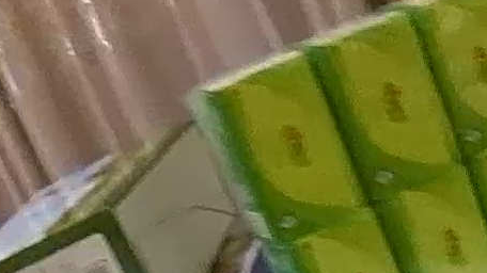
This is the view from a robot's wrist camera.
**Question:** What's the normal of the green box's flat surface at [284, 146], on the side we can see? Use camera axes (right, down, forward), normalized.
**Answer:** x=0.09, y=0.08, z=-0.99

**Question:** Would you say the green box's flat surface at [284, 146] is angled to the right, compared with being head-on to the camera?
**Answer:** Yes.

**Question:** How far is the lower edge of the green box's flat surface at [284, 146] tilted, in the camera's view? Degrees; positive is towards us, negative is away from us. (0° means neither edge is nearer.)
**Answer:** -6

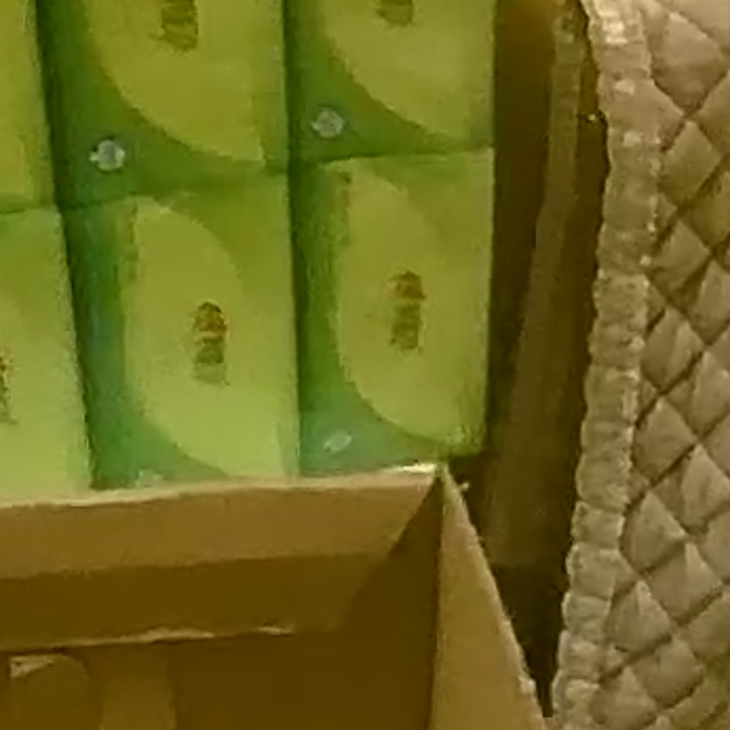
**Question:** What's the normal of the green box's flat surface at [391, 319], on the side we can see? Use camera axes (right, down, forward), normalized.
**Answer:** x=0.41, y=0.39, z=-0.83

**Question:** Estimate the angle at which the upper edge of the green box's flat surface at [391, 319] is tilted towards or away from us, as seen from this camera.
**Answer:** Towards us by 24°.

